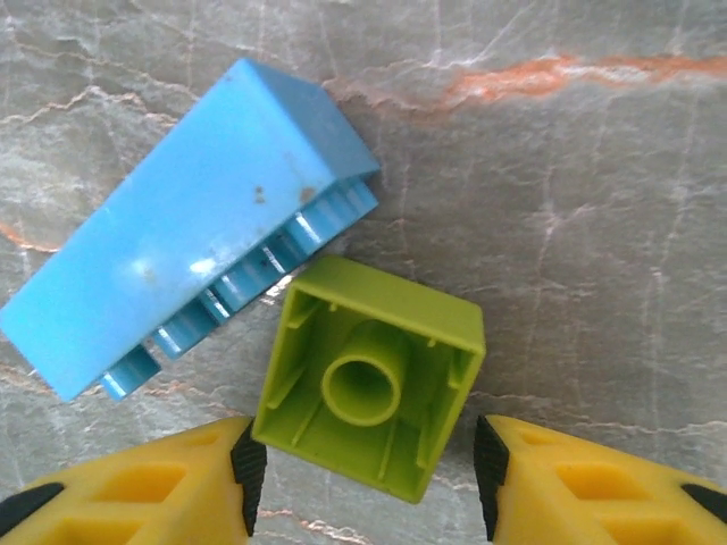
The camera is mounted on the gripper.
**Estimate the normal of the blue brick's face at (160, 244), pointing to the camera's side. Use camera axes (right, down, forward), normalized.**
[-0.20, 0.25, -0.95]

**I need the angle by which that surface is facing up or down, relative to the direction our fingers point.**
12 degrees up

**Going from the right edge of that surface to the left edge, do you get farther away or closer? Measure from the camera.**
farther away

